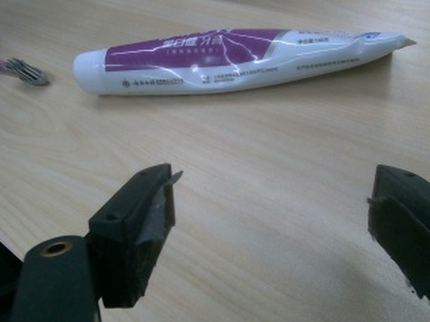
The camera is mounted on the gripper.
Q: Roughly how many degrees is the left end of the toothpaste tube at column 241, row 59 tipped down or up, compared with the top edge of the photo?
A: Down by 6°.
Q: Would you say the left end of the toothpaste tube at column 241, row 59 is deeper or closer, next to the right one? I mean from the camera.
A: Deeper.
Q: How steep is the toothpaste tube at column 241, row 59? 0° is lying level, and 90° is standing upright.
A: 3°.
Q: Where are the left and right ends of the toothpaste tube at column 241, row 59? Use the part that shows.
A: column 74, row 76 and column 413, row 43
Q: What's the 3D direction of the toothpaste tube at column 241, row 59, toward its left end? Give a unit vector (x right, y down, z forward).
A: x=-0.95, y=0.02, z=0.31
